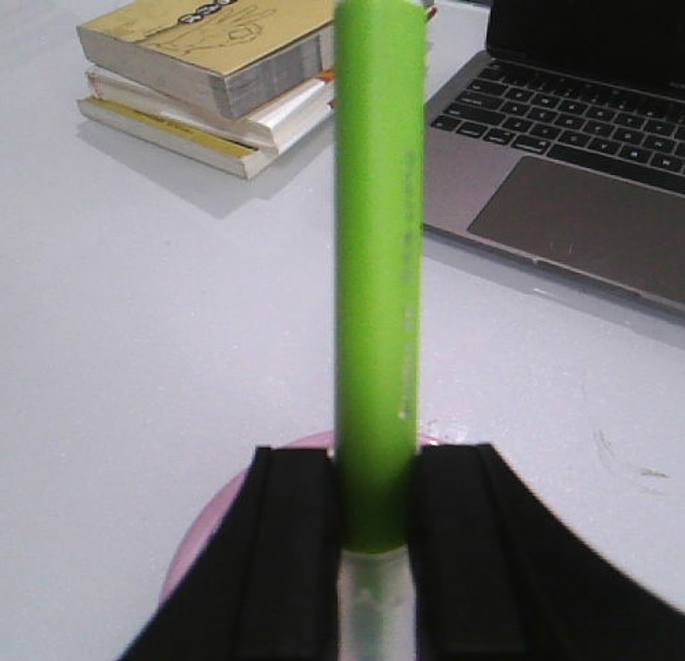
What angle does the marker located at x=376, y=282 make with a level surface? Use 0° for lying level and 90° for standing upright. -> 57°
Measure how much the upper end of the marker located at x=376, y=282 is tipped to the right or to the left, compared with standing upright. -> 4° right
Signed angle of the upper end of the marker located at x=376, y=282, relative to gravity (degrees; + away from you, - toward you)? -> 33
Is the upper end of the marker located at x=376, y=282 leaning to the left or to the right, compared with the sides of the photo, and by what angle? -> 0°
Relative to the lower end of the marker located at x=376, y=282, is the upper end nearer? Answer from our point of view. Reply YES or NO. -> YES
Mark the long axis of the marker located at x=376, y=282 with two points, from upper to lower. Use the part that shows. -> x=376, y=0 and x=377, y=552
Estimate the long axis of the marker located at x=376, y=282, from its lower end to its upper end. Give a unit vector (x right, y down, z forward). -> (-0.01, -0.96, -0.28)
